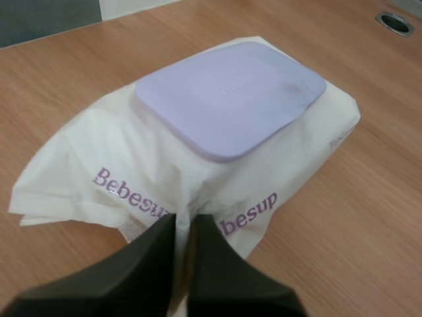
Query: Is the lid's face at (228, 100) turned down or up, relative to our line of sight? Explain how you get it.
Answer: Normal (right, down, forward): x=0.20, y=-0.59, z=-0.78
Result: Up
